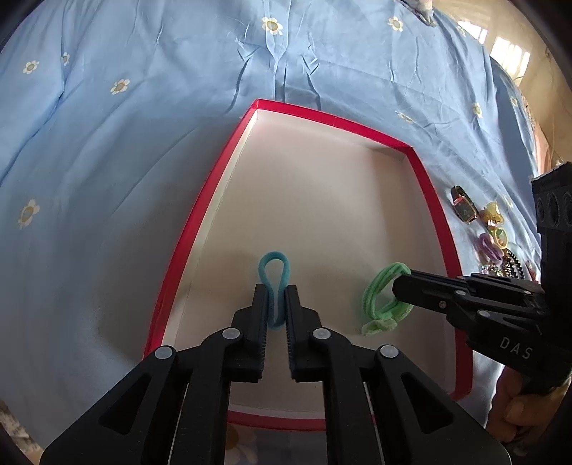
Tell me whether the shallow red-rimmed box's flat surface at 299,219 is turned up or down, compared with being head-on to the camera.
up
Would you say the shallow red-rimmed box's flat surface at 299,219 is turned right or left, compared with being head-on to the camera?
right
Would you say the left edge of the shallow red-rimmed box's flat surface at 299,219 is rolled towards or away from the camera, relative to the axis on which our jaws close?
towards
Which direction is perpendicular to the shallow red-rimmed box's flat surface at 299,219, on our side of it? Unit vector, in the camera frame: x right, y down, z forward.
x=0.20, y=-0.54, z=-0.82
